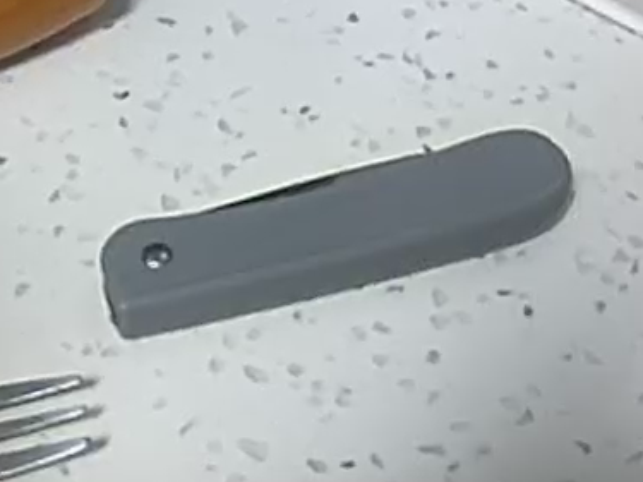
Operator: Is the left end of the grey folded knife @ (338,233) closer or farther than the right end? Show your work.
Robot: Ends: left (102,296); right (573,171)
Axis, right to left (right, down, forward): (-0.94, 0.25, -0.25)
Result: closer
